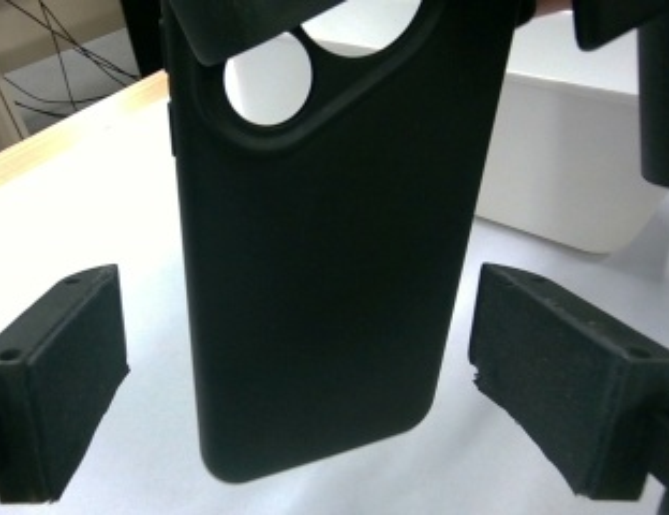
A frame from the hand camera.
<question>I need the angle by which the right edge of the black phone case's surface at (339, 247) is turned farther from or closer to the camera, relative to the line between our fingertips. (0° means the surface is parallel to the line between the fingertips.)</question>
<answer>farther by 18 degrees</answer>
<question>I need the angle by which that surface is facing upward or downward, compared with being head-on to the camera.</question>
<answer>down by 26 degrees</answer>
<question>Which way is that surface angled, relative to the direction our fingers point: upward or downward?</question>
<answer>down</answer>
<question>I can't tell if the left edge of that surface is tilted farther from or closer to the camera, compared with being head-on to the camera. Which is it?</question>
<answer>closer</answer>
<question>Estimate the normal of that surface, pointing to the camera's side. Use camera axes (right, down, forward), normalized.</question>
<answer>[0.43, 0.41, -0.80]</answer>
